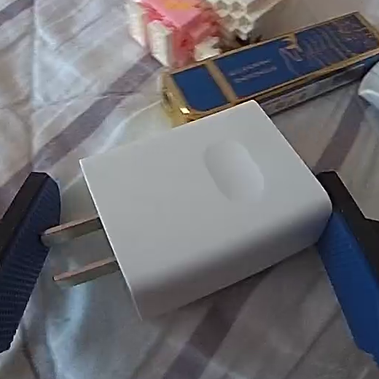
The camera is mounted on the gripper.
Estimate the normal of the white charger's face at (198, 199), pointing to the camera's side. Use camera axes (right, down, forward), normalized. x=0.01, y=-0.45, z=-0.89
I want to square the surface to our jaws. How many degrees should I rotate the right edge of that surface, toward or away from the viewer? Turn it 1 deg away from the viewer
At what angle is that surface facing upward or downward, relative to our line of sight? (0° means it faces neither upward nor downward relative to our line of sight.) 26 deg upward
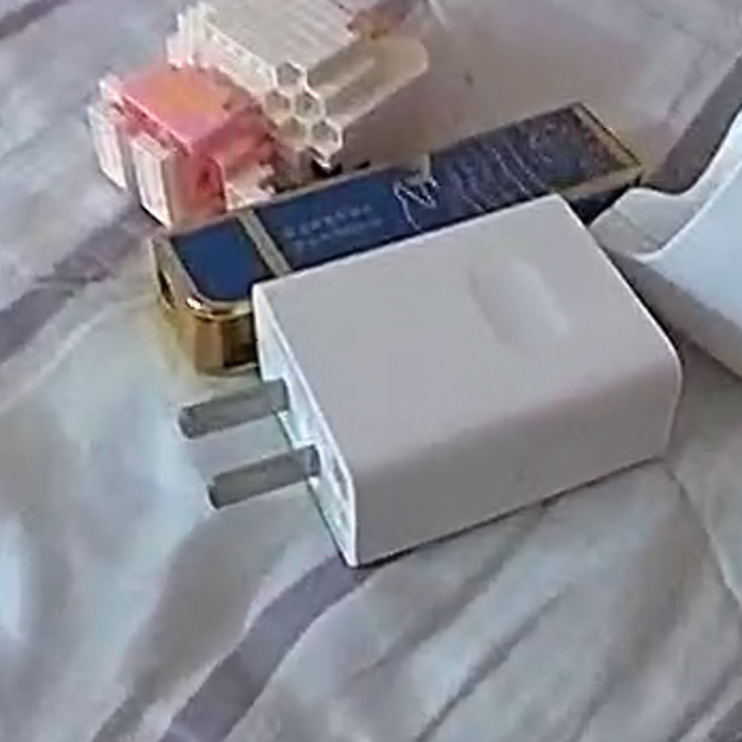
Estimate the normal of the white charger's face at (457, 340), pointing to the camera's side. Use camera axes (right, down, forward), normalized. x=-0.01, y=-0.62, z=-0.79
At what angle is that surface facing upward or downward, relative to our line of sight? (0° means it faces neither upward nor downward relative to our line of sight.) 39 deg upward
